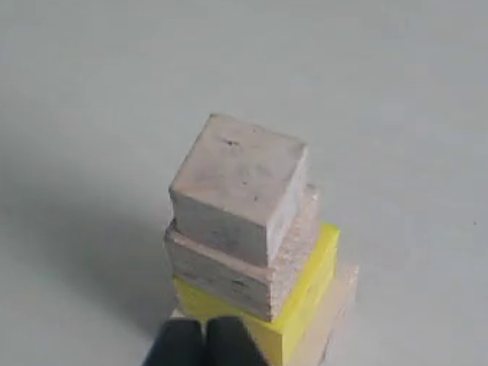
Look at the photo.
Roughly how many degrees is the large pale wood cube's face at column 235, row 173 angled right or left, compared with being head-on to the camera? left by 5 deg
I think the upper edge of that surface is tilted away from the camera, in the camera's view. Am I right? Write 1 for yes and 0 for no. 1
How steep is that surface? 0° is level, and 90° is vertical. 1 deg
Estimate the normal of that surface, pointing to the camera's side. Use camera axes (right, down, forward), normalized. [-0.06, -0.50, -0.87]
